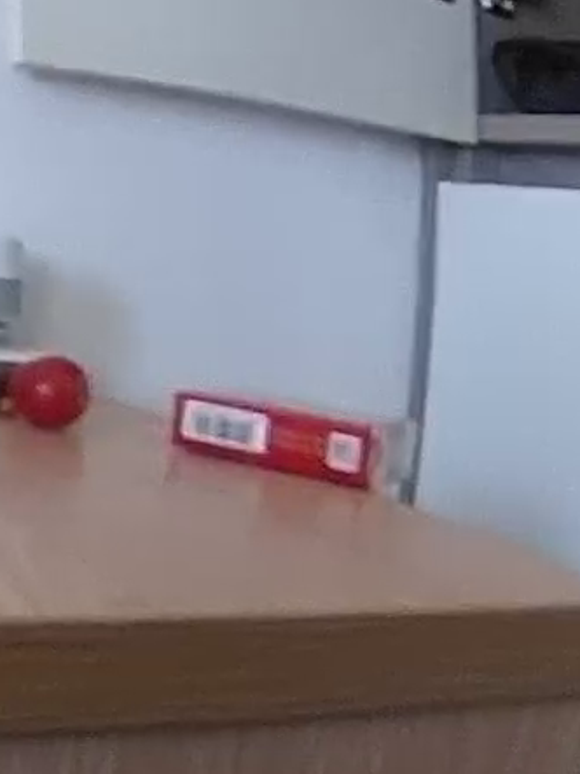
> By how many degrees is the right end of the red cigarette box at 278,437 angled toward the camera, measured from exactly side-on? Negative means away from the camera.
23
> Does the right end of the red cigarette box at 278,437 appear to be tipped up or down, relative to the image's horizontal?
Down
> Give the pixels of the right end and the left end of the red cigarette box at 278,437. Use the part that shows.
384,461 and 171,415
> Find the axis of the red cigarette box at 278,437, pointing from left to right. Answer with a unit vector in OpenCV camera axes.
(0.91, 0.15, -0.38)
